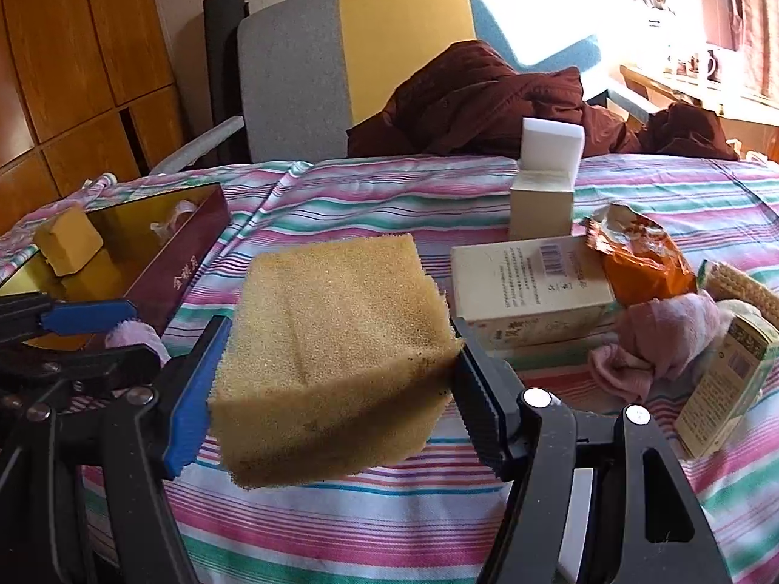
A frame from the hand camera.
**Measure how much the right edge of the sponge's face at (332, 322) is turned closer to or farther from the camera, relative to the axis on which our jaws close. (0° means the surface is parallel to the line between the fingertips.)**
6 degrees closer

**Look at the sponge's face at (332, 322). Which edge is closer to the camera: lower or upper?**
lower

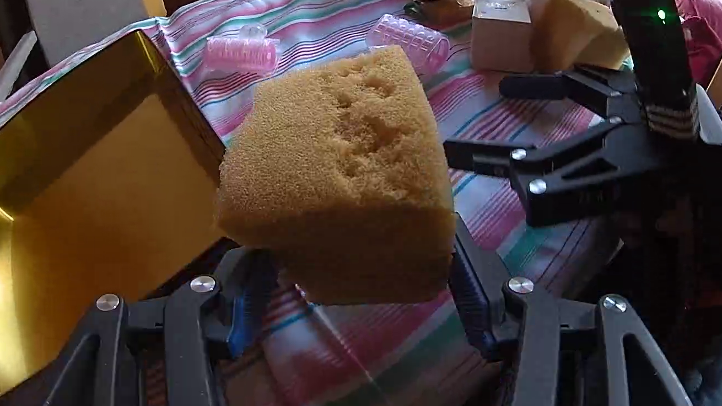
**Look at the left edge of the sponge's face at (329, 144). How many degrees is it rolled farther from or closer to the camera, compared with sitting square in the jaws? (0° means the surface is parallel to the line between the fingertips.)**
10 degrees farther

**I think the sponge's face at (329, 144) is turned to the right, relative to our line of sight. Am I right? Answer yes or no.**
no

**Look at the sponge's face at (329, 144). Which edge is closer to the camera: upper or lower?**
lower

